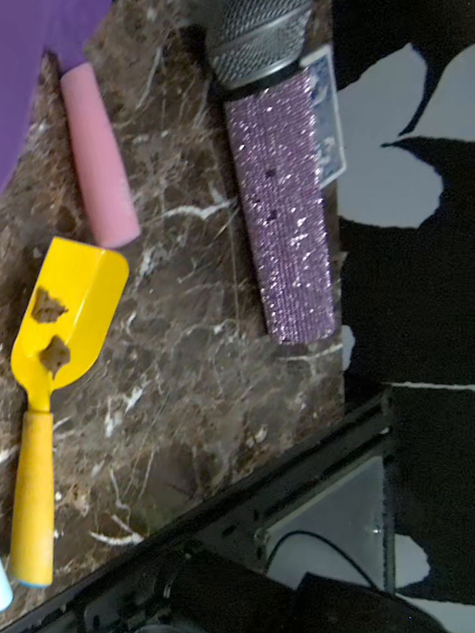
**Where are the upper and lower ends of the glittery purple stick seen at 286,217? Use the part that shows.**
265,86 and 305,342

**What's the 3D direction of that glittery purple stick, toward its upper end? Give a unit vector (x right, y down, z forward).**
x=-0.17, y=-0.88, z=-0.45

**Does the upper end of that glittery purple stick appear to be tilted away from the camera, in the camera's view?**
nope

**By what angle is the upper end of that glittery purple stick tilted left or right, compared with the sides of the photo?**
9 degrees left

